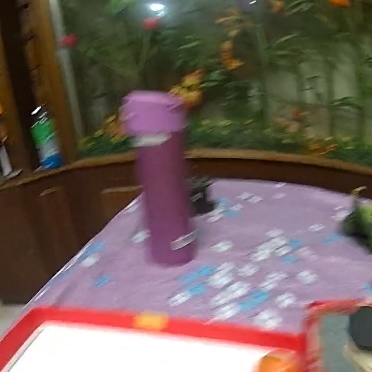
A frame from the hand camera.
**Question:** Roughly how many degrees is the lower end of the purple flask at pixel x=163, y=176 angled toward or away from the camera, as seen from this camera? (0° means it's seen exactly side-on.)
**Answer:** 14° away from the camera.

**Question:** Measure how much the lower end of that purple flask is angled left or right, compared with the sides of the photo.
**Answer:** 8° right.

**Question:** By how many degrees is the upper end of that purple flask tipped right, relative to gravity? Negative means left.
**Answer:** -2

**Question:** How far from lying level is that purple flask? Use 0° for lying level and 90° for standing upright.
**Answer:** 88°.

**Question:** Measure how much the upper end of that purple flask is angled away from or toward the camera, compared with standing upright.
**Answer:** 1° toward the camera.

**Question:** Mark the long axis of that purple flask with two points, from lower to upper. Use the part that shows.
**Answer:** x=174, y=265 and x=150, y=89

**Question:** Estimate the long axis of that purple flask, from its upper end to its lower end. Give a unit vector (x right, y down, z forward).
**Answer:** (0.08, 0.96, 0.26)

